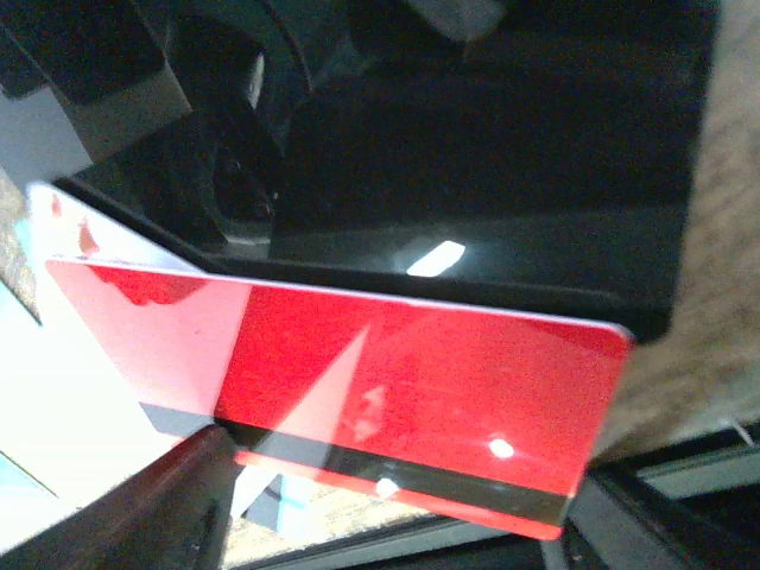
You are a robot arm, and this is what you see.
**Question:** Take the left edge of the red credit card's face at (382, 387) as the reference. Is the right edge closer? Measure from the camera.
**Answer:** yes

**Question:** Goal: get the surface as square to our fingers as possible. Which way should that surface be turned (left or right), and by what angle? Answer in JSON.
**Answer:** {"turn": "right", "degrees": 16}

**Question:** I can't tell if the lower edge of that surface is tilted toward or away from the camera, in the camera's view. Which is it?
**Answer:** away

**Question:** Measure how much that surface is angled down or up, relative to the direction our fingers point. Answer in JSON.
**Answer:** {"direction": "down", "degrees": 13}

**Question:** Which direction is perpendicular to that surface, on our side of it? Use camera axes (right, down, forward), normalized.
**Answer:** (-0.27, 0.59, -0.76)

